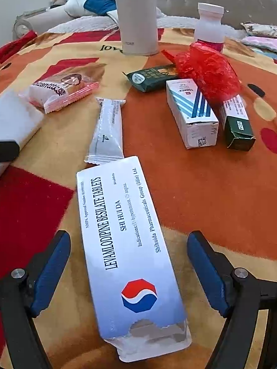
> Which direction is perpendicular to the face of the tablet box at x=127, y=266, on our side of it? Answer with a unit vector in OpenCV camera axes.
(-0.06, -0.54, -0.84)
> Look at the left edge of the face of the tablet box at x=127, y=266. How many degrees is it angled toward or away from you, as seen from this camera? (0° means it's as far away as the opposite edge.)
6 deg away
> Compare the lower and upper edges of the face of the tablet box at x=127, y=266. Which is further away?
Upper
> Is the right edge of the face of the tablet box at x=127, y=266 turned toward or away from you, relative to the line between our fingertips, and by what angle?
7 deg toward
